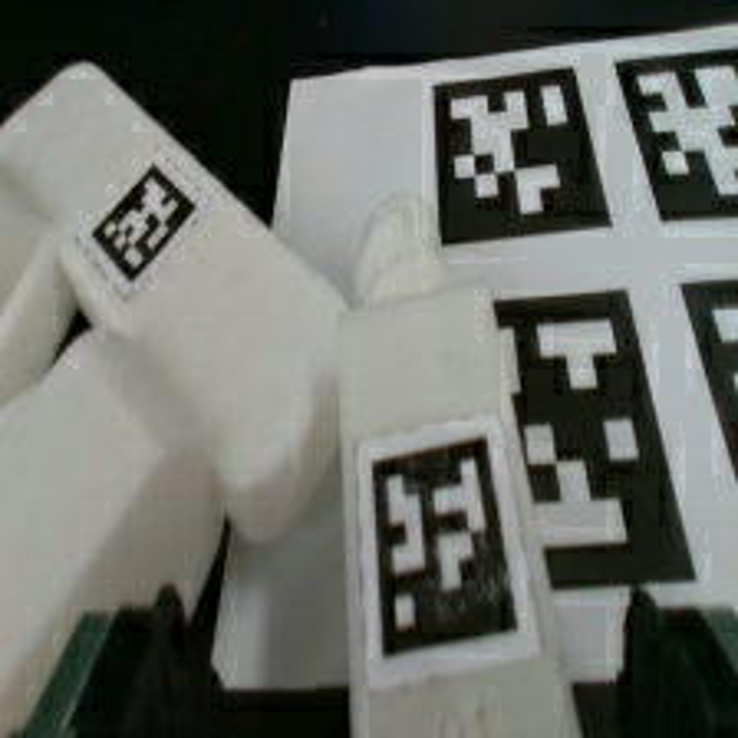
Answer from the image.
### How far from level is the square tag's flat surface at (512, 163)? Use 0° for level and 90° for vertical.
0°.

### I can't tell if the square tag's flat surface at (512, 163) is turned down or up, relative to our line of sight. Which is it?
Up.

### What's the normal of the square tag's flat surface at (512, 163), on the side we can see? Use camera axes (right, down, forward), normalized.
[-0.10, -0.66, -0.74]

